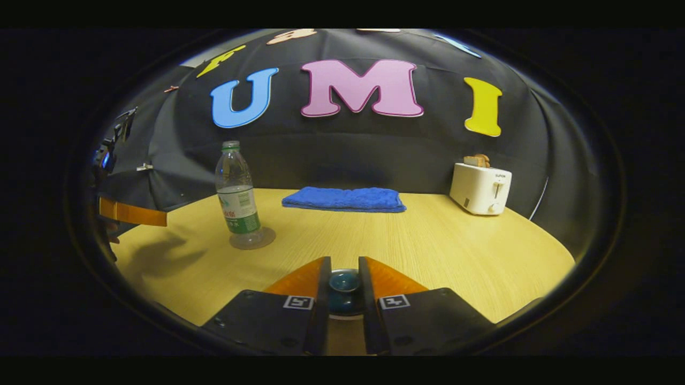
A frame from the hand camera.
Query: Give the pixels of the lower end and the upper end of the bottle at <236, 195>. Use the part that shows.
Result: <253, 249> and <228, 141>
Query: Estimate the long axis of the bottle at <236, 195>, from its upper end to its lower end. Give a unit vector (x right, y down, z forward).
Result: x=0.07, y=0.97, z=0.25
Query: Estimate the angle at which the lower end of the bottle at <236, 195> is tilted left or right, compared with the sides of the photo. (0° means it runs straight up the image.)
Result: right by 13 degrees
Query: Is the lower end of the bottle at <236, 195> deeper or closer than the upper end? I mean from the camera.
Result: deeper
